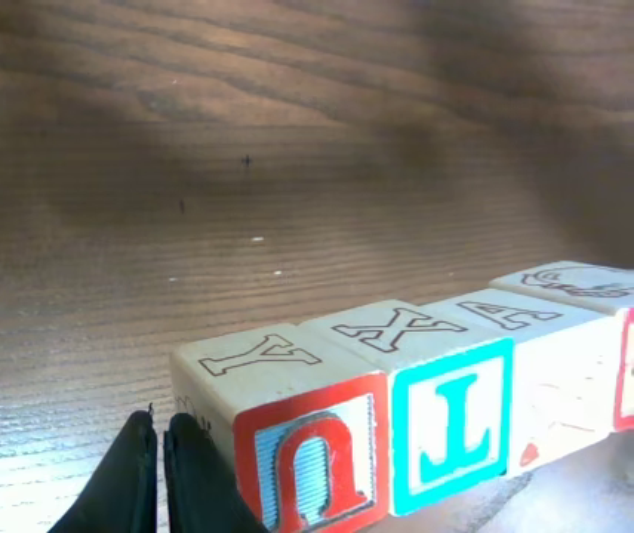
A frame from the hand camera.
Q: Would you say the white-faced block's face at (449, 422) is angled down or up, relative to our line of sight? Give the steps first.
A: Normal (right, down, forward): (0.59, 0.14, -0.80)
Result: Down
